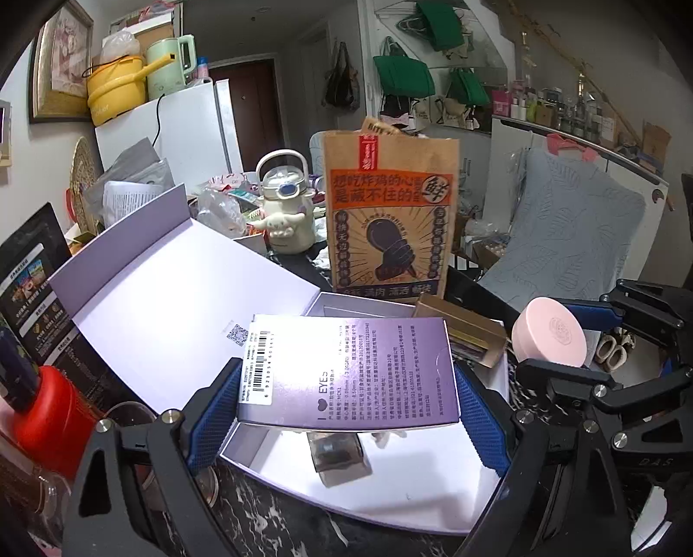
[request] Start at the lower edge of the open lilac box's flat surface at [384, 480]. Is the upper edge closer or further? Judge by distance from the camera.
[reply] Further.
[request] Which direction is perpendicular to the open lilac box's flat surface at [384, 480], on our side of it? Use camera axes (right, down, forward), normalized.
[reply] (-0.07, -0.80, -0.59)
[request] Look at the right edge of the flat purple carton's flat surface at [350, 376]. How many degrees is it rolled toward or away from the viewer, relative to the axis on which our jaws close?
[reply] 0 deg.
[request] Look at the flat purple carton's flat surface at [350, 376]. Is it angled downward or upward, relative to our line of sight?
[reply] Up.
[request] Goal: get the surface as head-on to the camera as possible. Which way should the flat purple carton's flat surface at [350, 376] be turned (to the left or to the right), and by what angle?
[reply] Turn it left by 2 deg.
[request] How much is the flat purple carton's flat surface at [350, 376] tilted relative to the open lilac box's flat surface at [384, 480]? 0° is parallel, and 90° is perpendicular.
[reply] 17 deg.
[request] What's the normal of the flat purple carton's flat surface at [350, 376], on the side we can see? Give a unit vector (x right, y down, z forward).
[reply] (0.02, -0.60, -0.80)
